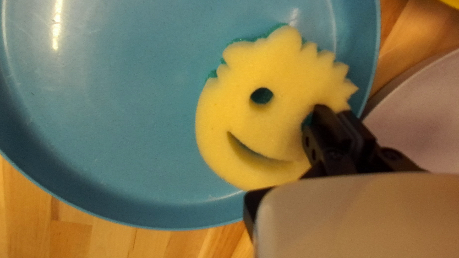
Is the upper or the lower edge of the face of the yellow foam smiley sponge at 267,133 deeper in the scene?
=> the lower edge
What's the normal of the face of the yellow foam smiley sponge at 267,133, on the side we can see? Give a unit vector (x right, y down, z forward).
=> [-0.01, 0.37, -0.93]
